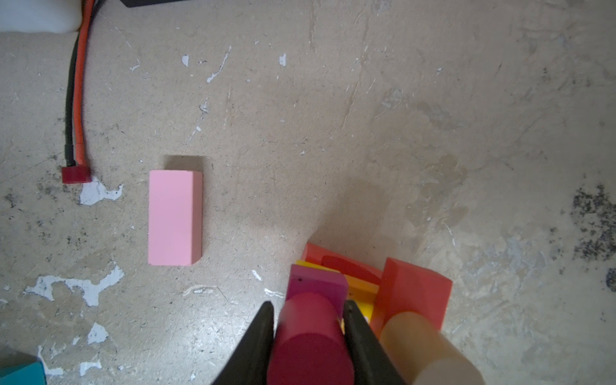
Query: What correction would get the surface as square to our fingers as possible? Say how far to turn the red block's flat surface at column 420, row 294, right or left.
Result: Turn it left by 1 degree
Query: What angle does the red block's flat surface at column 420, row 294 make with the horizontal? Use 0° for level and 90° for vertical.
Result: 1 degree
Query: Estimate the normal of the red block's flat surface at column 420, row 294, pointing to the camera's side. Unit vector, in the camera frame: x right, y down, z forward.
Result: (0.03, 0.00, -1.00)
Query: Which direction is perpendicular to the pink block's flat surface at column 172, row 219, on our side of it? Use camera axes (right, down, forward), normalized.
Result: (0.02, 0.01, -1.00)
